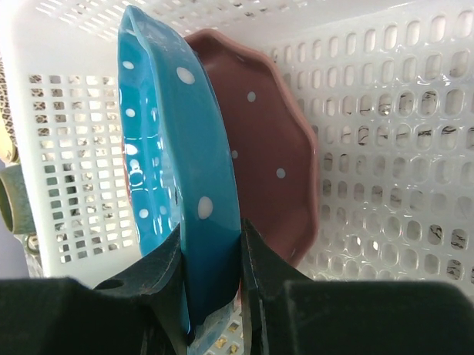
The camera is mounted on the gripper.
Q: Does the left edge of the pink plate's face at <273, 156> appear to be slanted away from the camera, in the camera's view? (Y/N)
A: Y
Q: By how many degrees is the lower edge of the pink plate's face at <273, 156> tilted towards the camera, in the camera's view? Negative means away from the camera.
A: -6
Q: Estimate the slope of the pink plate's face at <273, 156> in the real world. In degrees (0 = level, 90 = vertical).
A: 2°
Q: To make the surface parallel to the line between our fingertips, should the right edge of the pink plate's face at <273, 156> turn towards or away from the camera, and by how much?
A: turn it 41° away from the camera
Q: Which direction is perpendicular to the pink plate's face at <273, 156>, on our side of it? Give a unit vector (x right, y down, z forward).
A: (-0.64, 0.14, -0.76)
